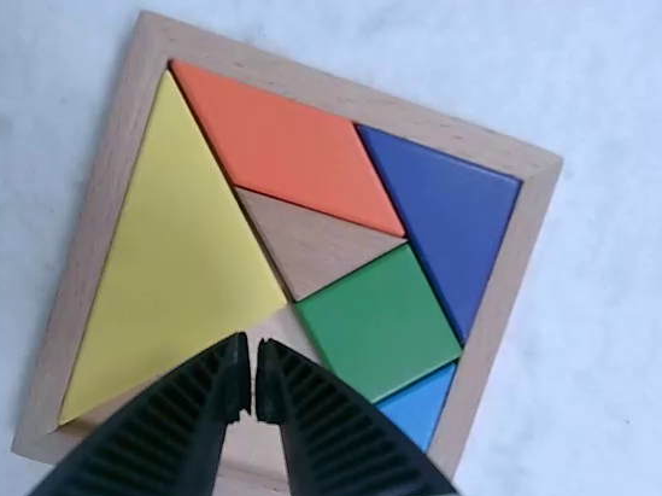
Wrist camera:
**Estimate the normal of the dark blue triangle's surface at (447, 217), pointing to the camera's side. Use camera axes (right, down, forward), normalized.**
(0.17, -0.05, -0.98)

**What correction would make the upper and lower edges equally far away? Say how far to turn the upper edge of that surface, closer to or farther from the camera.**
Turn it 6 deg closer to the camera

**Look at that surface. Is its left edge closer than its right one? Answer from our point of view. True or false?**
True

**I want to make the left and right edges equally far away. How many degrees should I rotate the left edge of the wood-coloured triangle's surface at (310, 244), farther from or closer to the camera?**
Turn it 6 deg farther from the camera

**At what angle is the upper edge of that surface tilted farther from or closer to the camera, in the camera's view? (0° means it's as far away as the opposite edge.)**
4 deg farther

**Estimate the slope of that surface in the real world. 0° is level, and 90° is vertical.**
2 deg

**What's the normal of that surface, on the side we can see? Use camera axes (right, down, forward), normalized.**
(0.14, -0.06, -0.99)

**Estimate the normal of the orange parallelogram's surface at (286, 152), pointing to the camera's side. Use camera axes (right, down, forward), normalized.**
(0.14, -0.05, -0.99)

